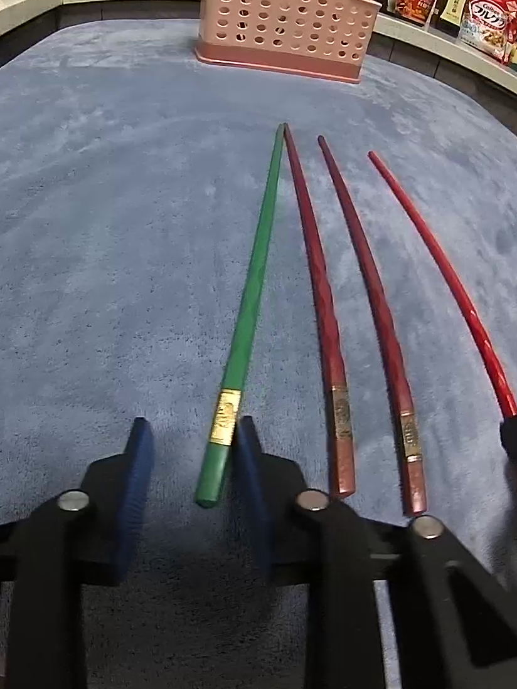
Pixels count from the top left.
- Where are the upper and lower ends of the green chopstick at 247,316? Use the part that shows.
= 281,124 and 203,507
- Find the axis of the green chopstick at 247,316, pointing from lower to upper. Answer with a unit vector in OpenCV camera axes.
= (0.15, -0.82, 0.55)
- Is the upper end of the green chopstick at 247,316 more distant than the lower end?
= yes
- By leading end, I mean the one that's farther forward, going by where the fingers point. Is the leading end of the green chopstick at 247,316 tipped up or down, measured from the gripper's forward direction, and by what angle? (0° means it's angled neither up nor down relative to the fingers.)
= 40 degrees up
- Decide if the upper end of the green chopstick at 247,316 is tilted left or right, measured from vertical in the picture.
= right
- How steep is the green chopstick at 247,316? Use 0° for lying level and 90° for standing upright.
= 1 degree
